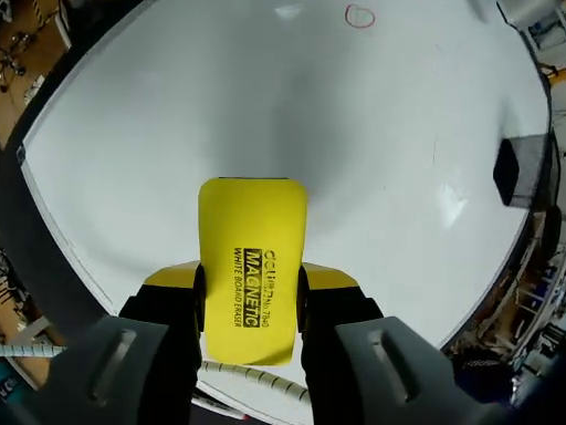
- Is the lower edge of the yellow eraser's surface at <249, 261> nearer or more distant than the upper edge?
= More distant.
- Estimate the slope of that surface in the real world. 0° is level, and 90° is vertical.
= 6 deg.
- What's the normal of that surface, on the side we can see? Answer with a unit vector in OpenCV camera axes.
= x=0.14, y=0.09, z=-0.99
